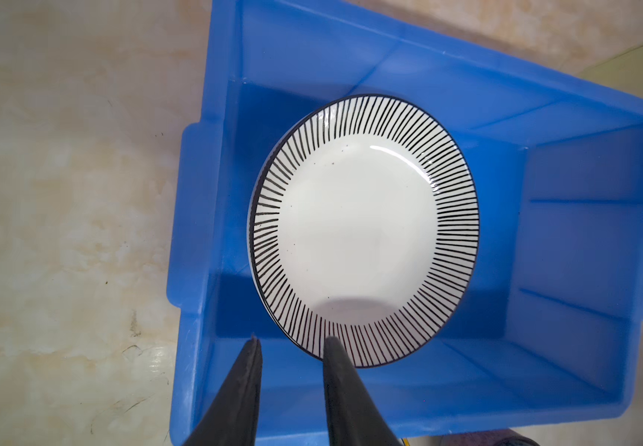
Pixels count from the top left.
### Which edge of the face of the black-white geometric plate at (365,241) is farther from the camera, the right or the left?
Right

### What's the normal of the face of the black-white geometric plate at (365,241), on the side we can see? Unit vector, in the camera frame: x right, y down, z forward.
(0.39, 0.05, -0.92)

